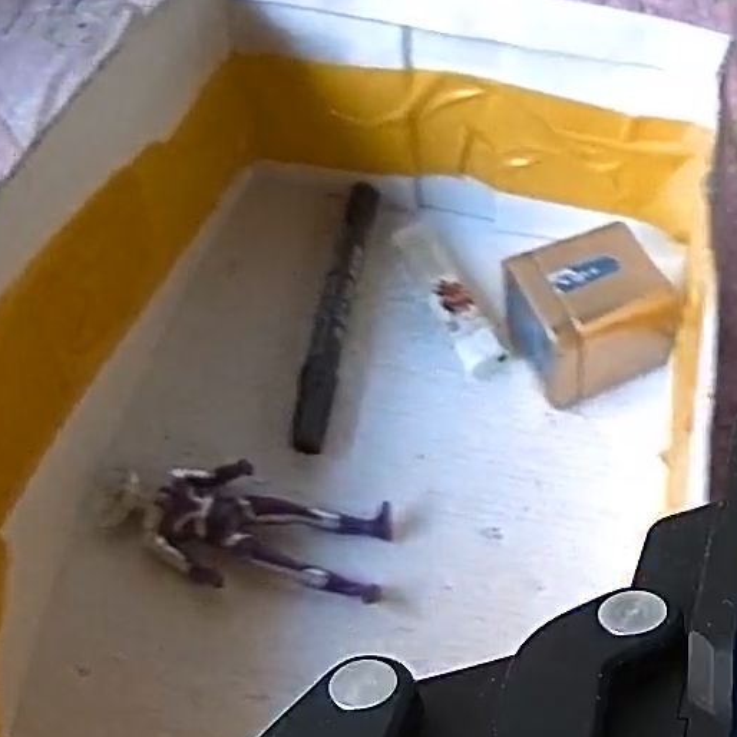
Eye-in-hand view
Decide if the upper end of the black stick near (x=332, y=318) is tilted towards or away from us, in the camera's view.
Away from us.

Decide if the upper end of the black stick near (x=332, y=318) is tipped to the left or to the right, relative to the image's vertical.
To the right.

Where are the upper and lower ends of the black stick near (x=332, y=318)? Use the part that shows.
(x=368, y=183) and (x=304, y=454)

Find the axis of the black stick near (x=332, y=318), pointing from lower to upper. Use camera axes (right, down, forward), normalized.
x=0.17, y=-0.81, z=0.57

